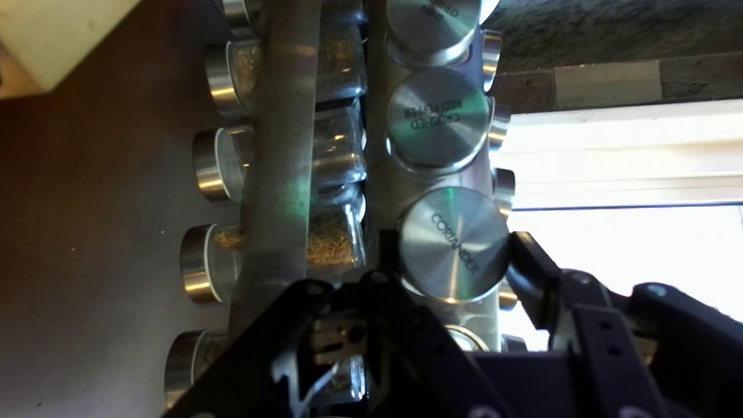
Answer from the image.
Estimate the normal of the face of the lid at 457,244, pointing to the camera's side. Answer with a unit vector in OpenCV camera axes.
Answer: [-0.02, -0.25, -0.97]
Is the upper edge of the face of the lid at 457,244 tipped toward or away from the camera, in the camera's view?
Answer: Away.
